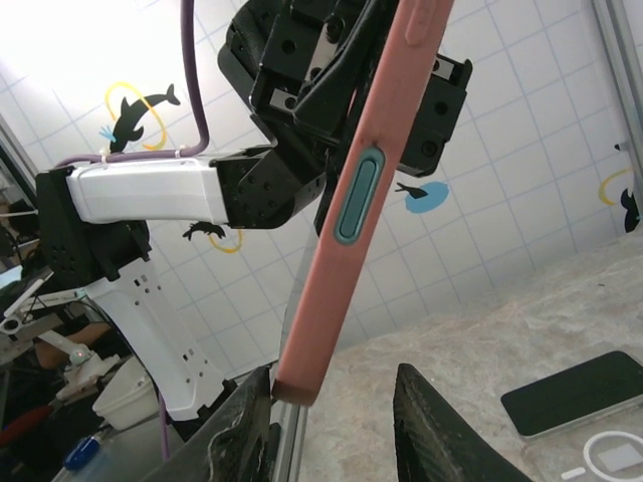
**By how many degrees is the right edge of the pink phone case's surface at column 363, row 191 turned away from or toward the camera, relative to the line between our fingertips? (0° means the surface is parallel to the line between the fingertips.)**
0 degrees

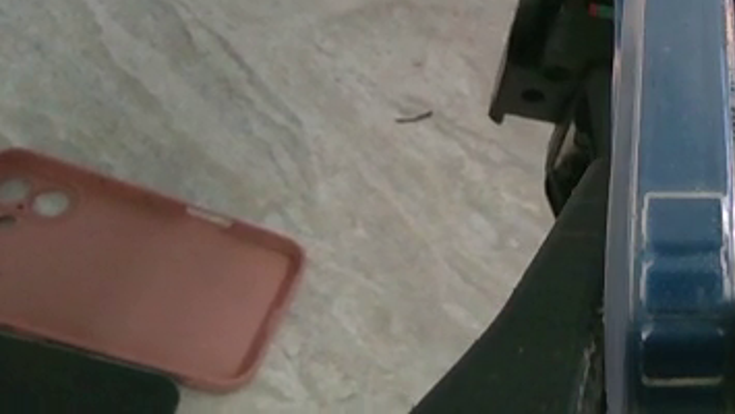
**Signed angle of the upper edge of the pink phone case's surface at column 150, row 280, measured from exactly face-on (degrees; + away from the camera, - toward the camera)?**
31

